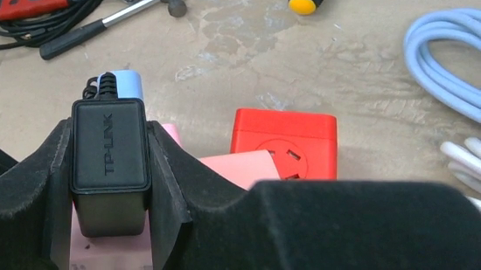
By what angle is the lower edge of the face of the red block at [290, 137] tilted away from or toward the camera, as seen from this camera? 19° toward.
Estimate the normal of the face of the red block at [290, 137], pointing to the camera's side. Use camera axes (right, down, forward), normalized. (-0.15, -0.33, -0.93)
